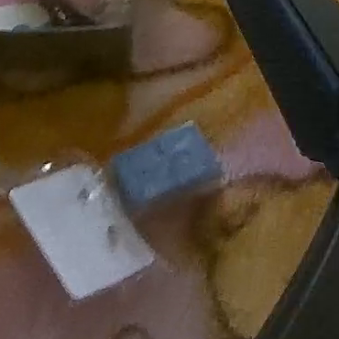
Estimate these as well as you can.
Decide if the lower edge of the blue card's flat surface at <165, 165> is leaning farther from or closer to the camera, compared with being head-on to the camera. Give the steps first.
Normal (right, down, forward): [0.01, -0.34, -0.94]
Result: Closer
